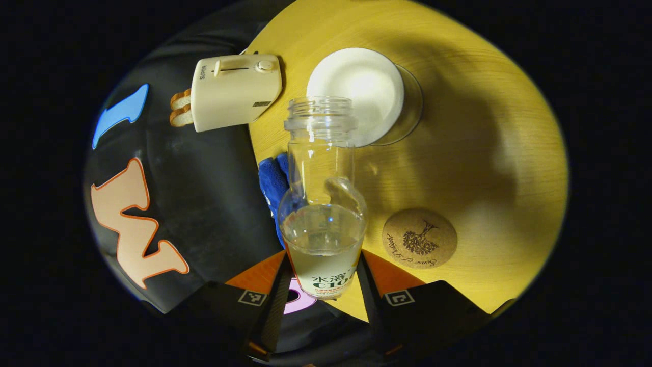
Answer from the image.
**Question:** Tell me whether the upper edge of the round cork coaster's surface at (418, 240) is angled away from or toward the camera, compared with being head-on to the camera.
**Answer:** Toward the camera.

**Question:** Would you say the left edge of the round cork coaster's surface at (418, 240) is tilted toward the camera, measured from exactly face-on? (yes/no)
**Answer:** No.

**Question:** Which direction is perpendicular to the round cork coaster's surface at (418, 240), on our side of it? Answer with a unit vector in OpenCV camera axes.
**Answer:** [-0.74, 0.23, -0.63]

